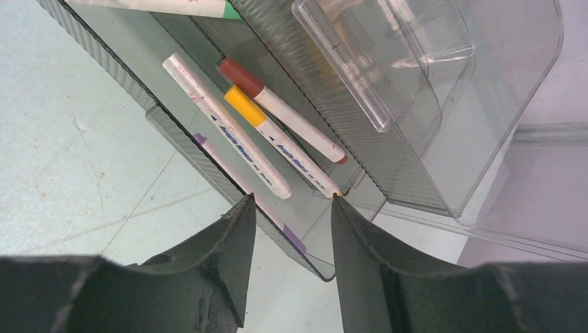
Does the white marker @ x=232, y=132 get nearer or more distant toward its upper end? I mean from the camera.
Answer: nearer
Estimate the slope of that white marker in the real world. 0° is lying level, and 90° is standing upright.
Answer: 1 degree
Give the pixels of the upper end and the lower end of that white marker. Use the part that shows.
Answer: x=168, y=57 and x=288, y=197
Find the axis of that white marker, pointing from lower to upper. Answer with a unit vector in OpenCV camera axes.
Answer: [-0.58, -0.72, -0.37]
